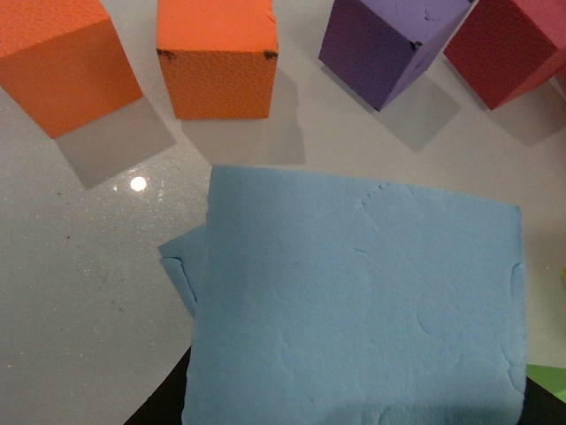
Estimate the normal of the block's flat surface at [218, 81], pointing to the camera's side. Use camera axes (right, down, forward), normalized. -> (0.08, 0.95, -0.30)
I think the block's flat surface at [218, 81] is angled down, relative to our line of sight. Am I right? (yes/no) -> Yes.
